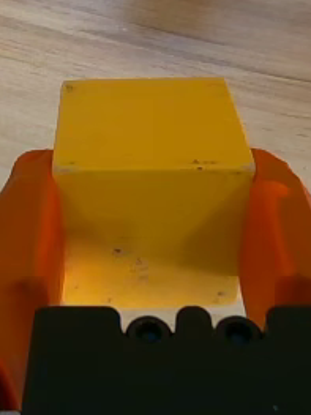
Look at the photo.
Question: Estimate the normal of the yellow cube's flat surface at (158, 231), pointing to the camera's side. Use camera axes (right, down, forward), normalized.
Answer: x=0.03, y=0.66, z=-0.75

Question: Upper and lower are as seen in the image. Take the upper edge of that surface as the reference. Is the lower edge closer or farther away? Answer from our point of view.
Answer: farther away

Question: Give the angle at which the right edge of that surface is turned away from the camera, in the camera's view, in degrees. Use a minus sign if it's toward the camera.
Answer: 2

